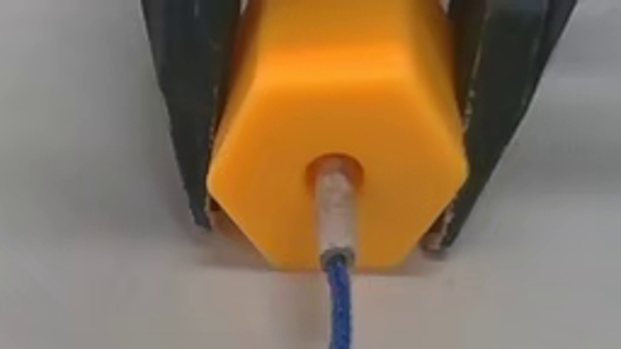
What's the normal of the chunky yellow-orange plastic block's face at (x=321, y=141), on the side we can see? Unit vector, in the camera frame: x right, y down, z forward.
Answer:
[-0.02, 0.63, -0.78]
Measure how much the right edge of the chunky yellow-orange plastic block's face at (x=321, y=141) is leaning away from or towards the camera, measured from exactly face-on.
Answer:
1° towards
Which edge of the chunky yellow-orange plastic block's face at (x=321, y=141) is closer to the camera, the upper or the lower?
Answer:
Upper
